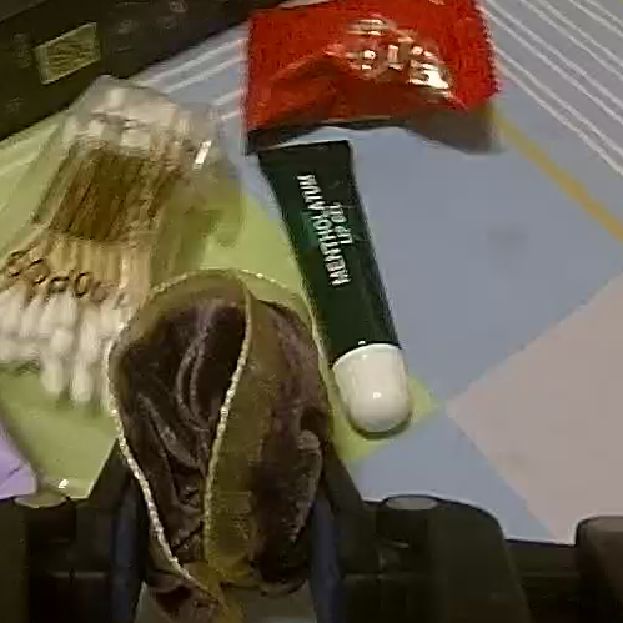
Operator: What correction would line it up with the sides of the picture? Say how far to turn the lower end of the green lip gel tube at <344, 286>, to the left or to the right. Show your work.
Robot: Ends: lower <390, 433>; upper <296, 139>
Result: turn it 18 degrees left
